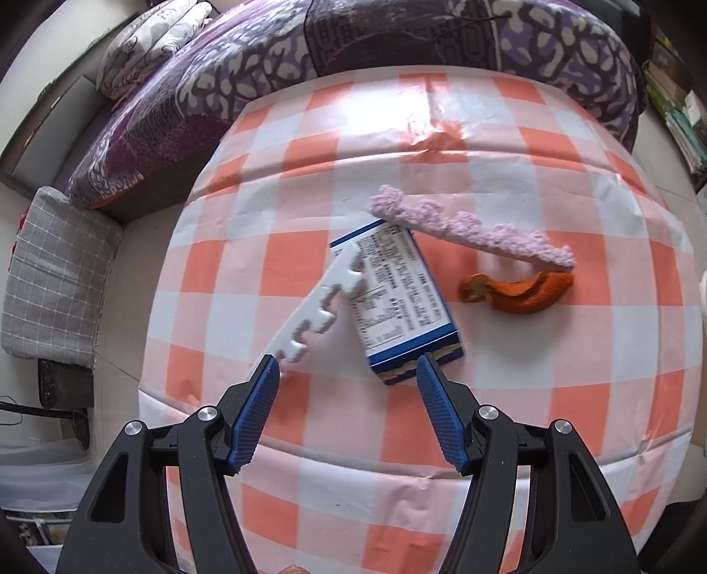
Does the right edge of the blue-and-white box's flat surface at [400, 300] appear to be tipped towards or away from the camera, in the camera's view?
Towards the camera
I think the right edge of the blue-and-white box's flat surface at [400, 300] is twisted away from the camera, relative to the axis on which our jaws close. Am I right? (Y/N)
N
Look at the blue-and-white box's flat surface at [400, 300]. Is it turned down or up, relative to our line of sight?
Up
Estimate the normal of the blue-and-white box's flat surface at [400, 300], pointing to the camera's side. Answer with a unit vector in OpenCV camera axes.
[-0.31, -0.27, -0.91]
